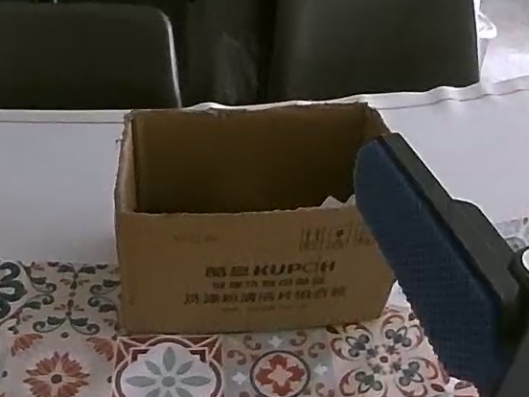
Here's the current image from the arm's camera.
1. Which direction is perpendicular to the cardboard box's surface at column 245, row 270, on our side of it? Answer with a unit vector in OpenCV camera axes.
x=0.11, y=0.67, z=-0.74
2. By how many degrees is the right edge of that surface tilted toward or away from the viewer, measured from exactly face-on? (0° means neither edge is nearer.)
7° away
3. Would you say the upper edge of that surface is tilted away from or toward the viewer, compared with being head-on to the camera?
toward
